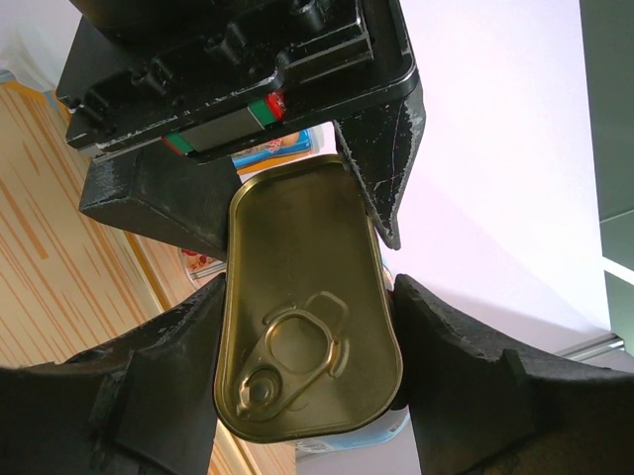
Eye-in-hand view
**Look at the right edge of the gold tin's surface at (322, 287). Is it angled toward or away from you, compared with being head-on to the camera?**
toward

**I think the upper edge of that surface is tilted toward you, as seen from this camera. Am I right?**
nope

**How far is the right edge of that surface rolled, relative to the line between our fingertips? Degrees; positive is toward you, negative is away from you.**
11

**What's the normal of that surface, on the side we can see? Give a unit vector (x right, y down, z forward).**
x=-0.20, y=-0.52, z=-0.83

